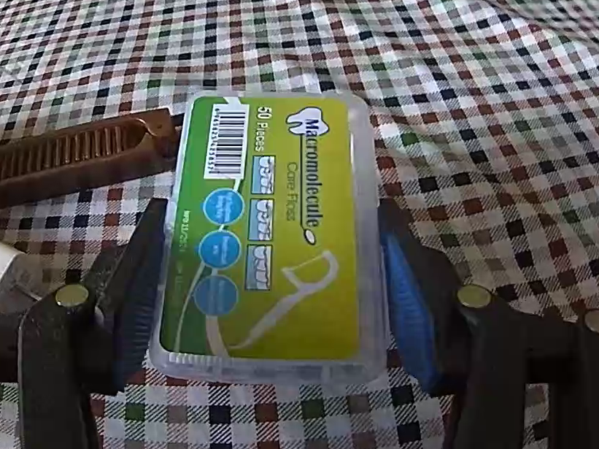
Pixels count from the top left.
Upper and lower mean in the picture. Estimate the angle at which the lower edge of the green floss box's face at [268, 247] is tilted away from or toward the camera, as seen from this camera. toward by 19°
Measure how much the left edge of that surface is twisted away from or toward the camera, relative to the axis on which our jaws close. away by 2°
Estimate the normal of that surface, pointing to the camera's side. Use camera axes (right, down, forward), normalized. x=0.02, y=-0.37, z=-0.93
